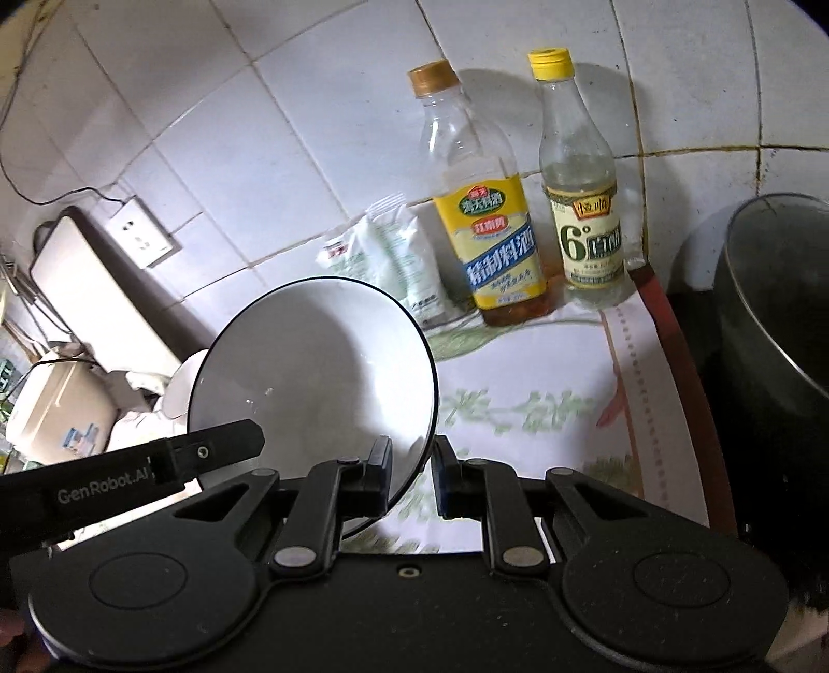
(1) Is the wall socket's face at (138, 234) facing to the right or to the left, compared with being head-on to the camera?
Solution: Left.
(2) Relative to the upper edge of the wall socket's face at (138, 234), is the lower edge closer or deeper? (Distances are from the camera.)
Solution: Deeper.
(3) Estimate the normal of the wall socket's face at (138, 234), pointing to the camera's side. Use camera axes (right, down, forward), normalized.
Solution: (-0.09, 0.74, -0.67)
